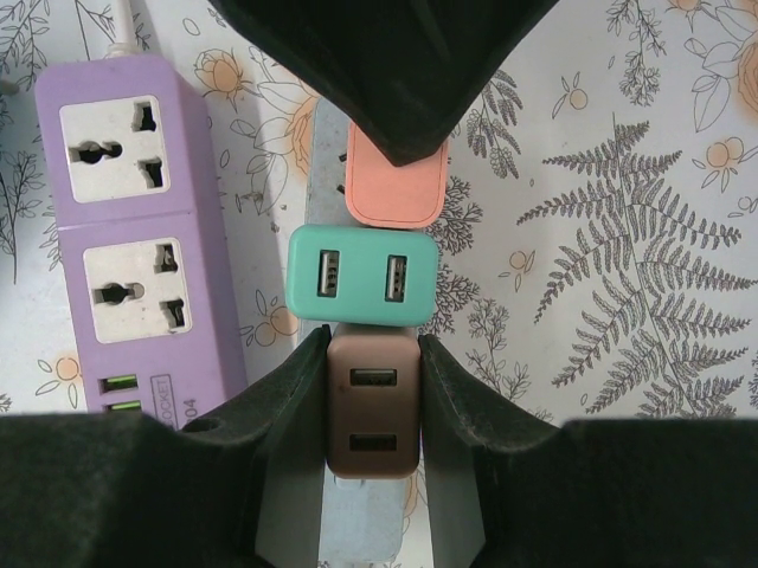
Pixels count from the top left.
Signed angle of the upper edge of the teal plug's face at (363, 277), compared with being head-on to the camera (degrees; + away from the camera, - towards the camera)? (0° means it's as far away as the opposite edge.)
-2
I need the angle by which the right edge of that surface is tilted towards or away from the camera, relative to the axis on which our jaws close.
1° away from the camera
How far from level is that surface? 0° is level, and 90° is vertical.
3°
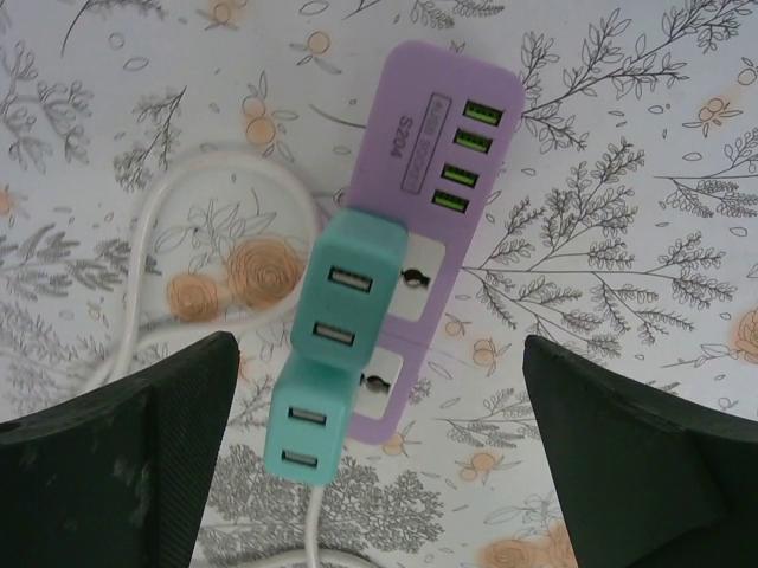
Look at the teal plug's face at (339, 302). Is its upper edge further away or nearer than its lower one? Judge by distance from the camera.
Nearer
